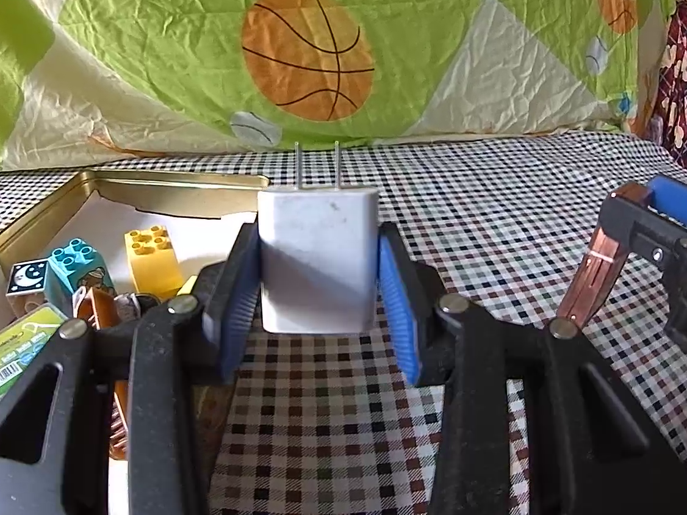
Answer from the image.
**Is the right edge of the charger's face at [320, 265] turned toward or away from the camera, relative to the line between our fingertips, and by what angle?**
3° toward the camera

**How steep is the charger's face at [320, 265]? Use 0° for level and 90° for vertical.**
71°

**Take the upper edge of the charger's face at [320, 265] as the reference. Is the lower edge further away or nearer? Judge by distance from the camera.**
further away

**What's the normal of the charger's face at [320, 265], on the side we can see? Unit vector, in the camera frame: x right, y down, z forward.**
(0.03, 0.33, -0.94)

